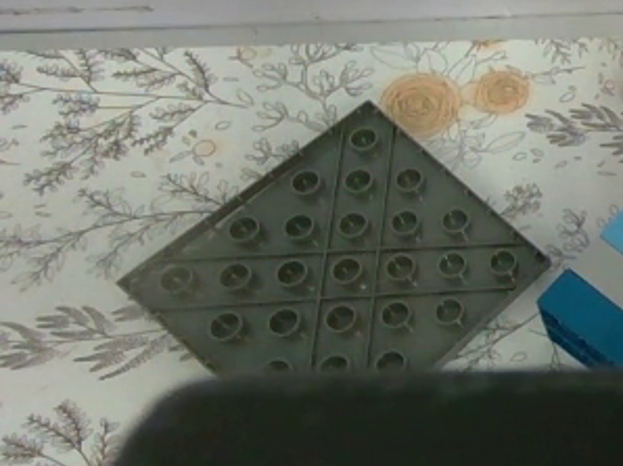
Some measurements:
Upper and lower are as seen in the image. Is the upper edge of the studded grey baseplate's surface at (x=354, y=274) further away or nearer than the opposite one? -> further away
